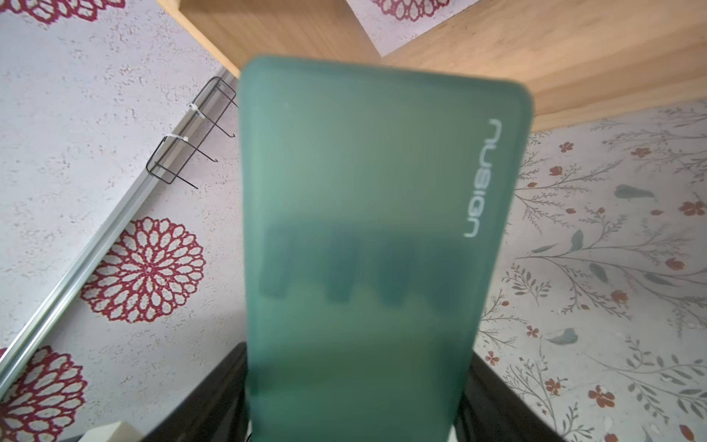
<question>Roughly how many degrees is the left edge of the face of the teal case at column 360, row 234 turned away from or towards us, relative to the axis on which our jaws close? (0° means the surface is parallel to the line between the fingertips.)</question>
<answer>0°</answer>
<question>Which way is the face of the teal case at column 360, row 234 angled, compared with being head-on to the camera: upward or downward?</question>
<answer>Down</answer>
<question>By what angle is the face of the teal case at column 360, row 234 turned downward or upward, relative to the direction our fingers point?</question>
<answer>12° up</answer>
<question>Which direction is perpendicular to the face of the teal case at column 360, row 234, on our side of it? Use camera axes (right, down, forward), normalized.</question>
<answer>(0.01, 0.27, -0.96)</answer>
